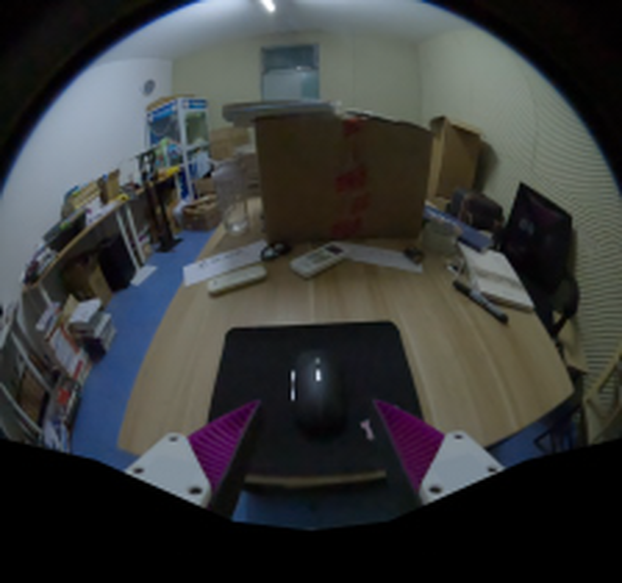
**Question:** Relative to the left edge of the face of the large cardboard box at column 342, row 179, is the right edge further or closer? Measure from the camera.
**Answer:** further

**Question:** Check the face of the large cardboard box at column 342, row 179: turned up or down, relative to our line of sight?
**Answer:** down

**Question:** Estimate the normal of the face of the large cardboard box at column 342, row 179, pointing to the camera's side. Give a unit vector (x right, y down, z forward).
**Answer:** [0.14, 0.61, -0.78]

